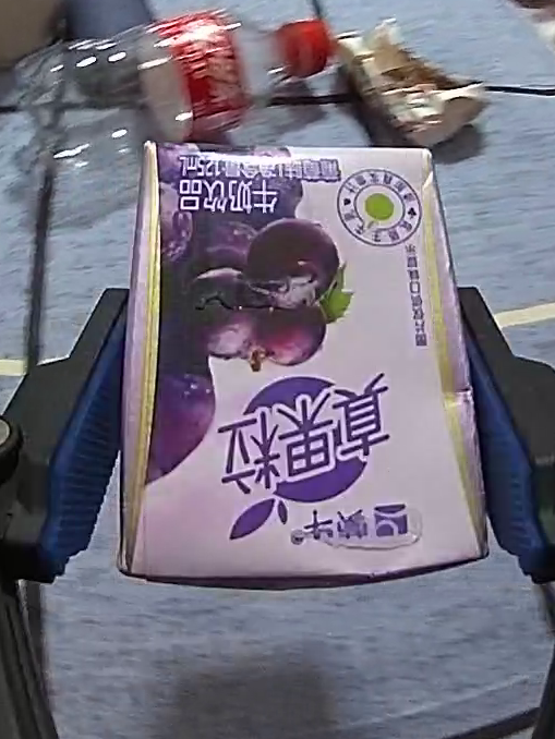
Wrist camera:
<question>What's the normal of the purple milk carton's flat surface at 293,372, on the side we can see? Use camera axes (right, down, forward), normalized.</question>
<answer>(0.07, -0.24, -0.97)</answer>
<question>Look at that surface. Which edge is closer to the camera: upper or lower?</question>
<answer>lower</answer>
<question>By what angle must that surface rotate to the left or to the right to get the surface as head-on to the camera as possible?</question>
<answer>turn it left by 5 deg</answer>
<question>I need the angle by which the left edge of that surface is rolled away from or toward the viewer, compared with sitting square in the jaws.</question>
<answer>toward by 4 deg</answer>
